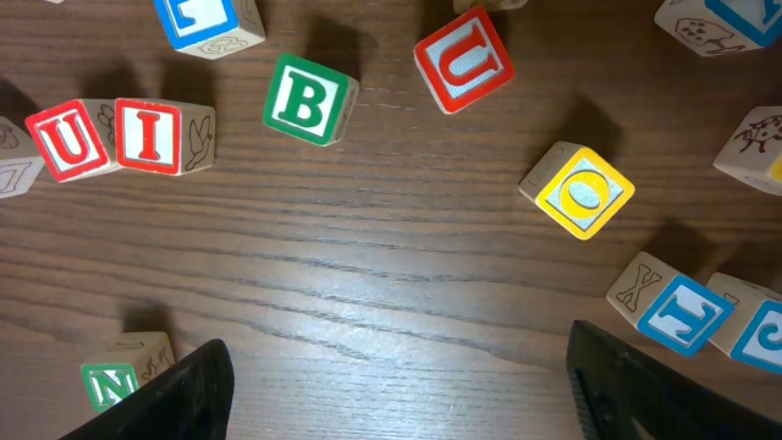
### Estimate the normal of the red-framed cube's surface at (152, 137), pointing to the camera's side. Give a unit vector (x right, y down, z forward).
(-0.07, 0.27, -0.96)

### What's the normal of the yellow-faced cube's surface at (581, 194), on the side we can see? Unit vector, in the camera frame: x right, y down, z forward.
(-0.08, 0.27, -0.96)

